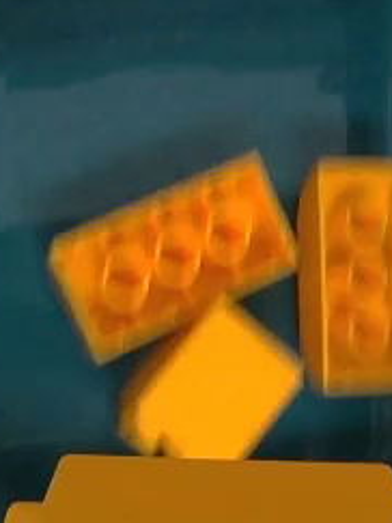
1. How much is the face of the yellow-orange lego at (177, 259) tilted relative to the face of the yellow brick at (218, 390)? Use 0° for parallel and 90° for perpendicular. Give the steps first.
Normal (right, down, forward): (0.23, -0.01, -0.97)
Other normal: (0.25, -0.10, -0.96)
Result: 5 deg
